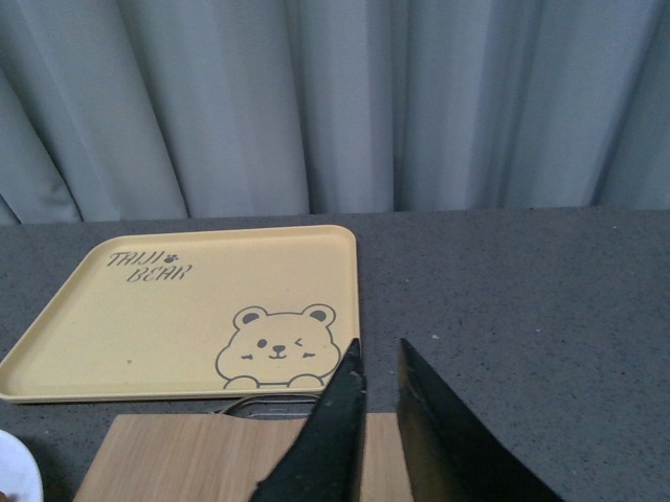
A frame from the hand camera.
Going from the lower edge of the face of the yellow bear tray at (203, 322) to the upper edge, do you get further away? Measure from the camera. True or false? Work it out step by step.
Normal (right, down, forward): x=-0.08, y=-0.81, z=-0.58
Result: true
